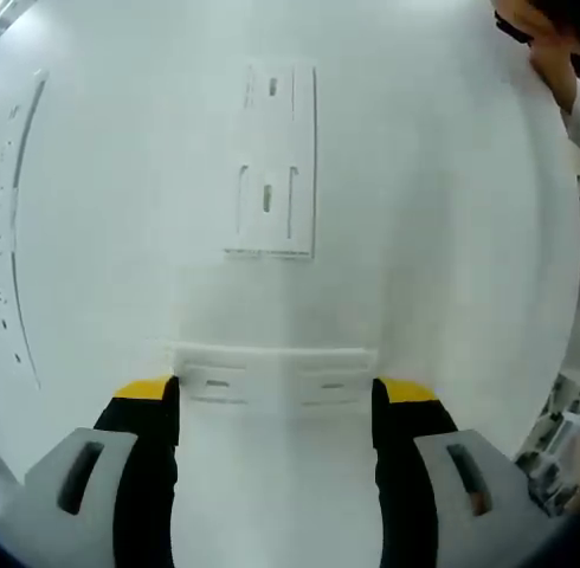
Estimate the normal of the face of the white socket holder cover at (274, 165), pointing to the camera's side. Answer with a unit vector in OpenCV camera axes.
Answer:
x=0.01, y=0.17, z=-0.98
